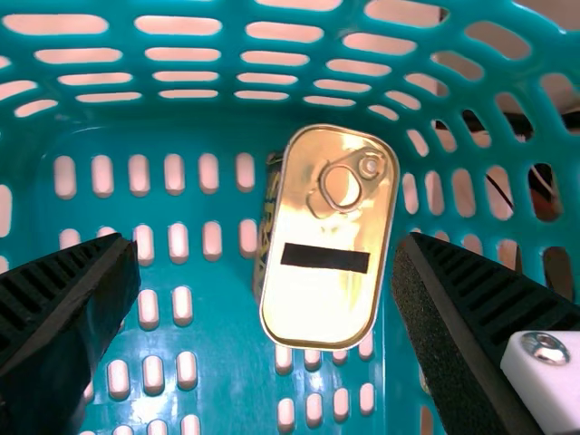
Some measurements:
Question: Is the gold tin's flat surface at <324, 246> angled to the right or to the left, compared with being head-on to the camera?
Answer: right

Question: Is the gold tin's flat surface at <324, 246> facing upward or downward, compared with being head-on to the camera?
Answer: down

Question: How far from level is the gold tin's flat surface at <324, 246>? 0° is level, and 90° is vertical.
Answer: 2 deg

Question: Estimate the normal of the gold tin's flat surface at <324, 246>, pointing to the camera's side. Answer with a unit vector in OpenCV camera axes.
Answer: (0.21, 0.08, -0.97)

